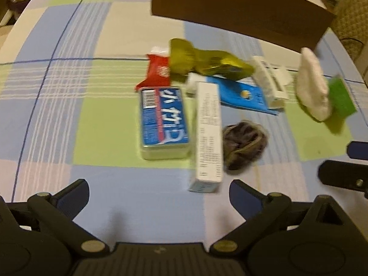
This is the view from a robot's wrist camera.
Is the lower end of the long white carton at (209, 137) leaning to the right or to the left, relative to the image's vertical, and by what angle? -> 0 degrees
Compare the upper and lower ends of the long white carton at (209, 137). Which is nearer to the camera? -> The lower end
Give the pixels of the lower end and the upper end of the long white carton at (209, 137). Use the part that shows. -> (207, 193) and (208, 81)
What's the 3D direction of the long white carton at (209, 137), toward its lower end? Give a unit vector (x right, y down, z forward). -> x=-0.05, y=0.89, z=-0.45
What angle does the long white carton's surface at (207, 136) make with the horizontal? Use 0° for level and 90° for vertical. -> 1 degree
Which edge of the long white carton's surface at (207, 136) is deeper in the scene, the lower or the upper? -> The upper edge
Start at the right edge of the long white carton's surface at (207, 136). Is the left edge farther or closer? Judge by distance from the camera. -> Closer
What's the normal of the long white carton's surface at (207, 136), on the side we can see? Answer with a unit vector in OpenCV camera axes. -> x=0.16, y=-0.44, z=-0.88
